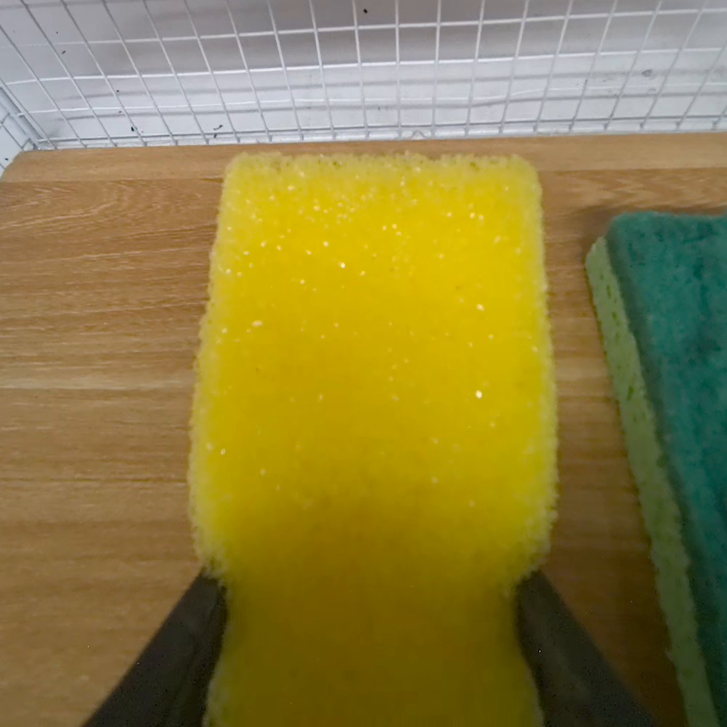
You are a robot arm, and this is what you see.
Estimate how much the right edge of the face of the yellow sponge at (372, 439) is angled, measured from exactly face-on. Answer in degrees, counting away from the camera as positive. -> -3
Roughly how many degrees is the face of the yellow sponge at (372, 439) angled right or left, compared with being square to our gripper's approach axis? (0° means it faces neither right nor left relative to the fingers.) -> 5 deg left.
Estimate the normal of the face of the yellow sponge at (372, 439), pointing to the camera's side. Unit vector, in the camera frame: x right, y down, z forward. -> [-0.06, -0.16, -0.98]
